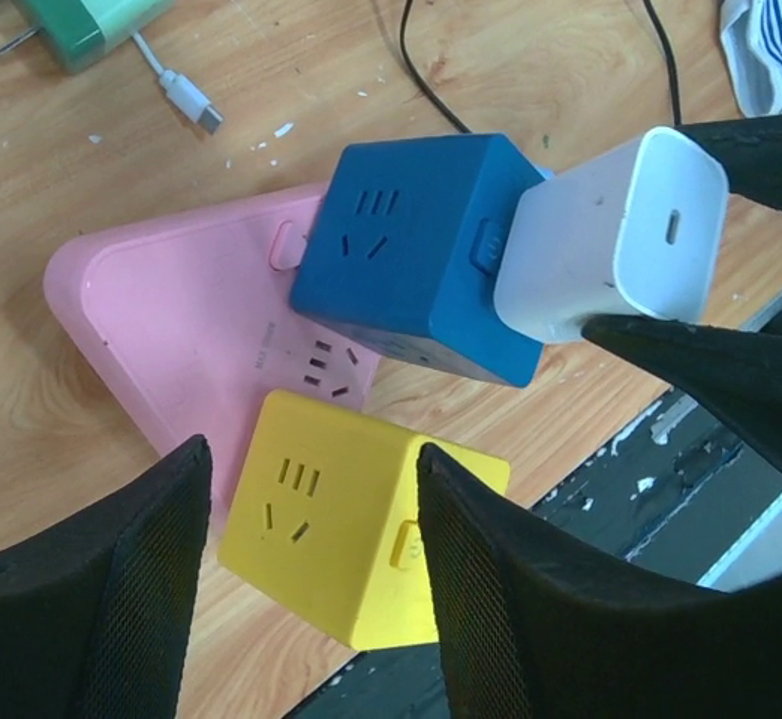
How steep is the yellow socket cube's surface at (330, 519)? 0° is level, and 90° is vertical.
70°.
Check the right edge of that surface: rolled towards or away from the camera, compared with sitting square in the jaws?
Towards.
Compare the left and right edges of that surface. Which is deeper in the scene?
Left.
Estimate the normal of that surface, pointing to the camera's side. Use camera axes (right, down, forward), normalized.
(-0.58, -0.20, -0.79)
